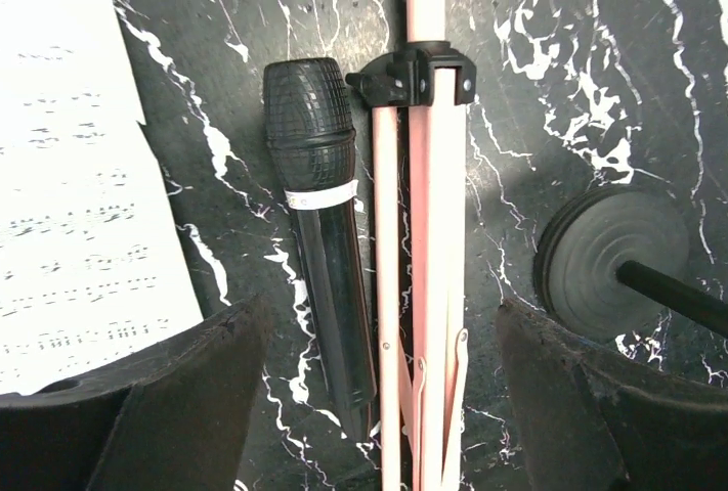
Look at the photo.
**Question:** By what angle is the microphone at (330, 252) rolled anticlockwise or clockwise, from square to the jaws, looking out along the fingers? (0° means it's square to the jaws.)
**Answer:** 7° anticlockwise

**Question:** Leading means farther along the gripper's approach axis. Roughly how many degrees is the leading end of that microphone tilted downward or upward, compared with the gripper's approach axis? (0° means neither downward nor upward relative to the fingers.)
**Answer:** 62° upward

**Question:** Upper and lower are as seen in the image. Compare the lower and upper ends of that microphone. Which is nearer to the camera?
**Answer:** the upper end

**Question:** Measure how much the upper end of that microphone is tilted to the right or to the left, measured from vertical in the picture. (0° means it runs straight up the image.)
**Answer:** 9° to the left

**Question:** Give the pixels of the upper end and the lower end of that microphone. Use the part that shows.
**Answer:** (299, 59) and (361, 442)

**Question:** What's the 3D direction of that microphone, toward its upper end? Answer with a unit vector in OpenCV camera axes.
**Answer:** x=-0.12, y=-0.93, z=-0.36

